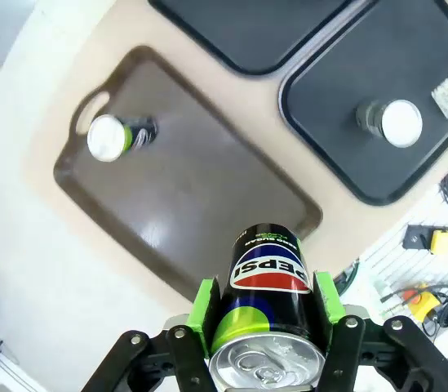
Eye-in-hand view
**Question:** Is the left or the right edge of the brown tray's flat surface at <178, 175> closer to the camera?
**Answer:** Right

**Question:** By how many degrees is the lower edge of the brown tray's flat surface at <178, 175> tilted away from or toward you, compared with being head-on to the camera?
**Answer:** Away by 17 degrees

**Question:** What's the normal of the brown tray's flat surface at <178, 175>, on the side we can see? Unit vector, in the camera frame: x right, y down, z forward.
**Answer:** x=-0.12, y=0.35, z=-0.93

